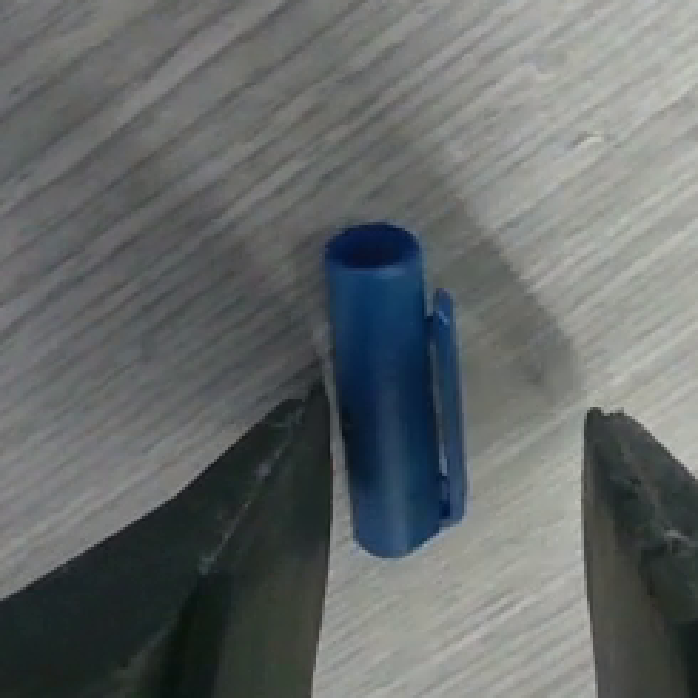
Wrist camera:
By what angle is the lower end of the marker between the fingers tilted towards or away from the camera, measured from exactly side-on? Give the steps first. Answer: Ends: lower 422,553; upper 374,224
Axis, upper to lower (right, down, forward): [0.14, 0.80, 0.58]
Result: Away by 38 deg.
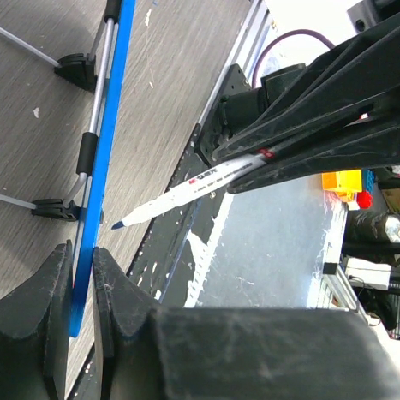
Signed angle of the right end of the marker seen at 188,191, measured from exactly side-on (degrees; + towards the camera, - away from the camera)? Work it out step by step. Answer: Ends: right 273,151; left 112,228
Axis, left to right (right, down, forward): [0.89, -0.44, 0.10]
Result: -5
